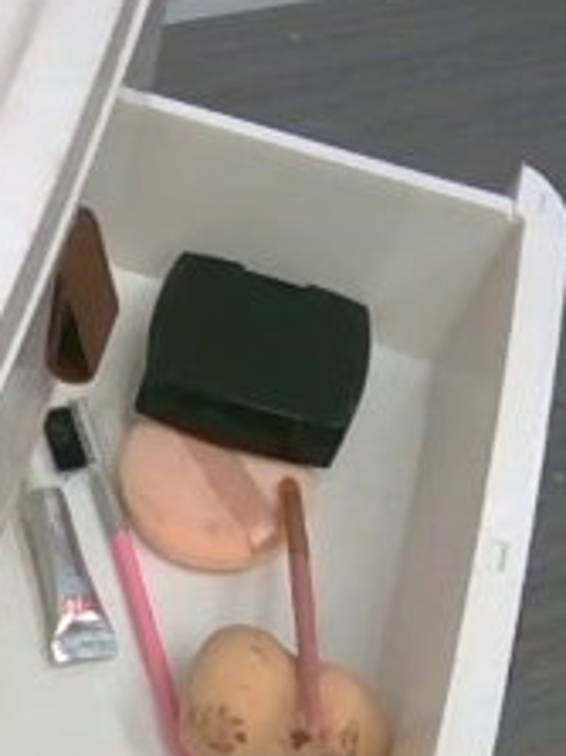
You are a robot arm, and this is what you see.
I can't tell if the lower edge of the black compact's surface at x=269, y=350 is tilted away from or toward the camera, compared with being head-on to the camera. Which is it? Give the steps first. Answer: Normal (right, down, forward): x=0.27, y=-0.69, z=-0.67
Result: Toward.
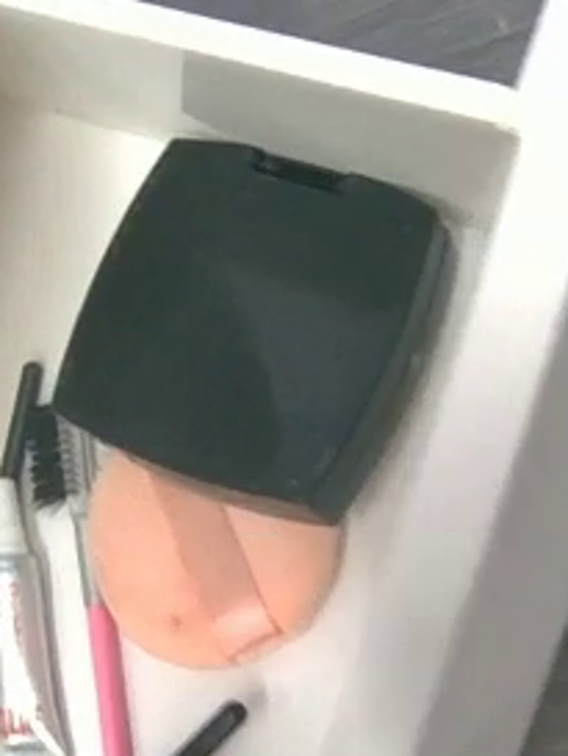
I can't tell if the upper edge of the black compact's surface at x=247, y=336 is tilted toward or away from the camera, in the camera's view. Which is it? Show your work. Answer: Normal (right, down, forward): x=-0.36, y=-0.31, z=-0.88
Result: Away.
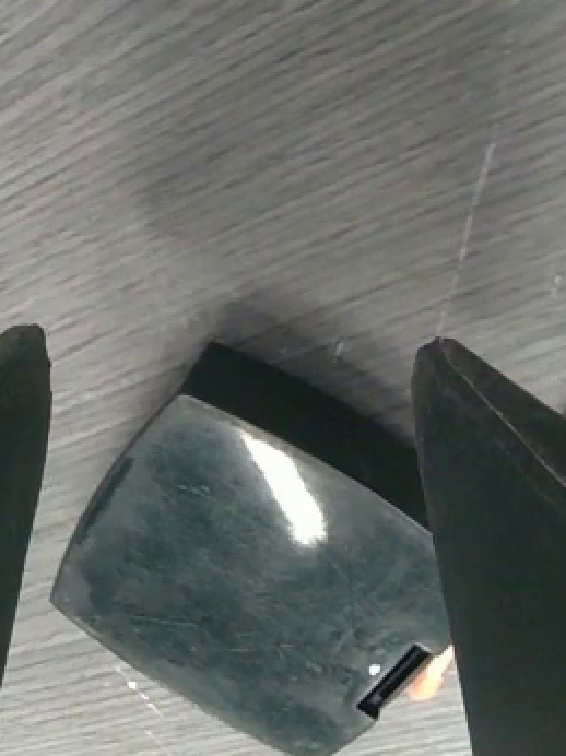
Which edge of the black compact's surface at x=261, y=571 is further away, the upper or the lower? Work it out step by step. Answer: Normal (right, down, forward): x=-0.21, y=0.49, z=-0.85
Result: Lower.
